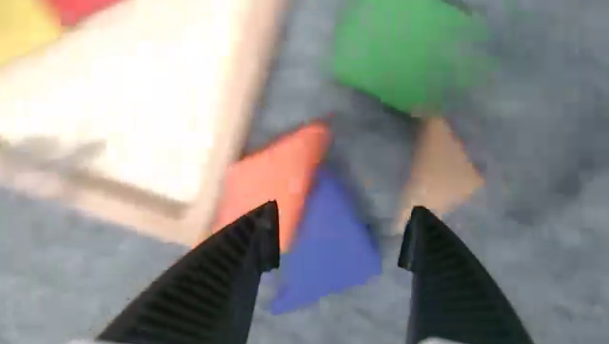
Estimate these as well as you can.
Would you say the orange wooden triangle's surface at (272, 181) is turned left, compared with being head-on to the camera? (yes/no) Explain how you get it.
Normal (right, down, forward): [-0.08, 0.33, -0.94]
Result: Yes
